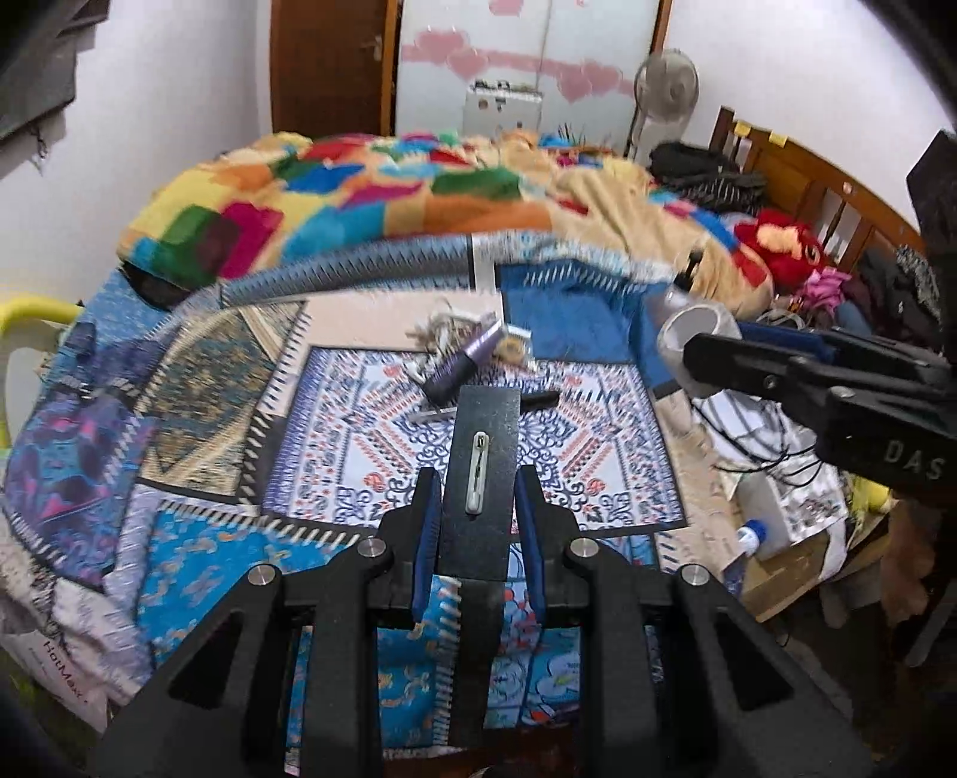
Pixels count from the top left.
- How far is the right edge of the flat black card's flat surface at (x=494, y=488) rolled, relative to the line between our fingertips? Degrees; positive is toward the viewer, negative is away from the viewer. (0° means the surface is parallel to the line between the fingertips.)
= 1
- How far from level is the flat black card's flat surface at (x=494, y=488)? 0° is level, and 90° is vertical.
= 9°.
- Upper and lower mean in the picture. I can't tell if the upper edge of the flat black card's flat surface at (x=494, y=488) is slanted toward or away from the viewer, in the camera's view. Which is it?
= Away.
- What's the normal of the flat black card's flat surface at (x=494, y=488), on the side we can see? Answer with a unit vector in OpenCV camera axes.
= (-0.01, -0.53, -0.85)
